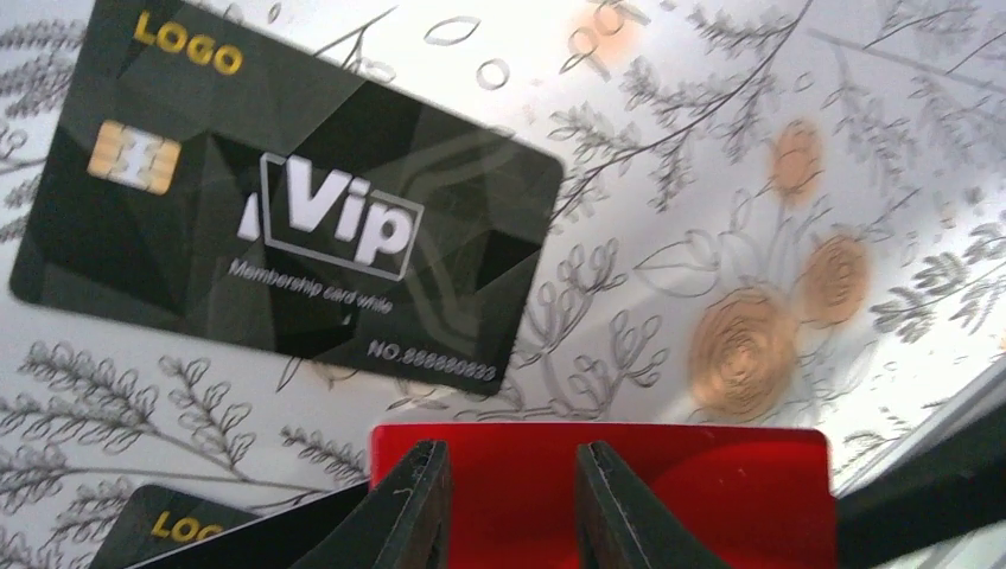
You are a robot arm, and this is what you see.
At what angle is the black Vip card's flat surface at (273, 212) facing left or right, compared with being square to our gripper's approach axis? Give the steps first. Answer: Normal (right, down, forward): (0.38, 0.10, -0.92)
Fingers: (0.02, -0.42, 0.91)
Result: 25° right
